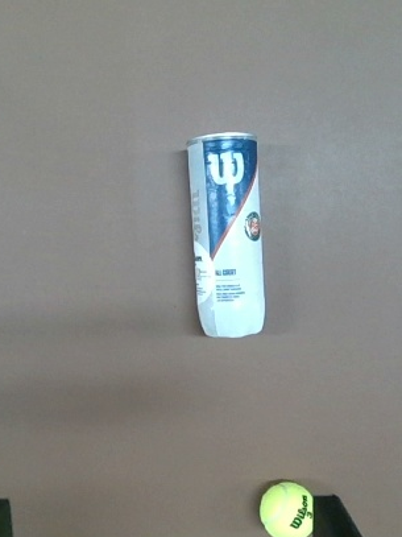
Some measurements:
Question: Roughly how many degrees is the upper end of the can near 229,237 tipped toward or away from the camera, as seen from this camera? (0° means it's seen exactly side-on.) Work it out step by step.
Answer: Ends: upper 224,132; lower 234,337
Axis, lower to upper (right, down, forward): (-0.06, -1.00, -0.07)
Result: 1° toward the camera

